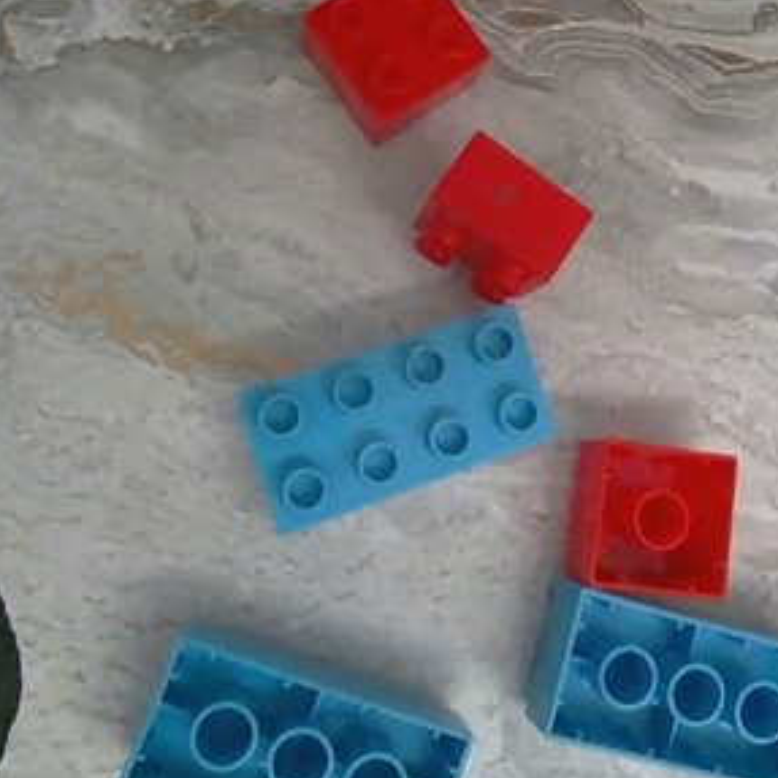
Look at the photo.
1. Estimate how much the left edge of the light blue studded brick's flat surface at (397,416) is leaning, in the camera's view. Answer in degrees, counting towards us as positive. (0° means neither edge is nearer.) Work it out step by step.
Normal (right, down, forward): [0.10, -0.03, -0.99]
Result: 6
